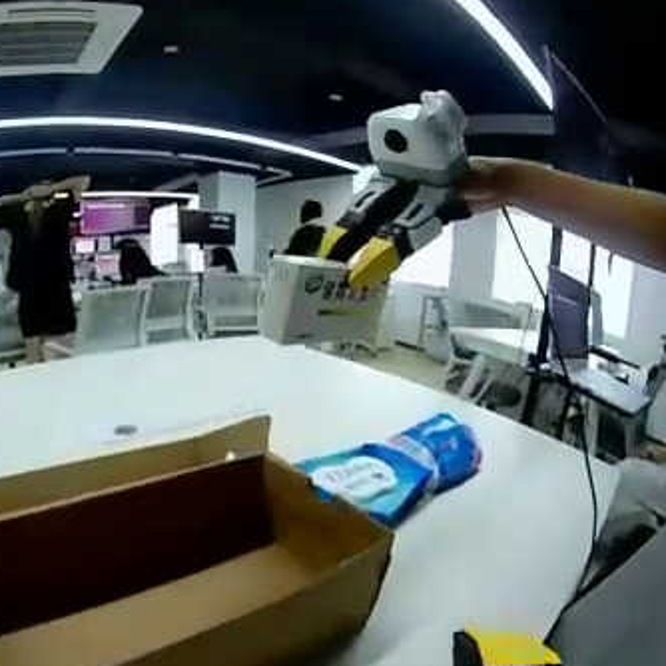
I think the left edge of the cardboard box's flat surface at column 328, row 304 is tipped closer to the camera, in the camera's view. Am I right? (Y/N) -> Y
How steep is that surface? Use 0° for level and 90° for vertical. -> 78 deg.
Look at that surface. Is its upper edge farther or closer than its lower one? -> Closer.
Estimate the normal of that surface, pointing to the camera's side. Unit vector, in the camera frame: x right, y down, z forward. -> [0.70, 0.38, -0.61]
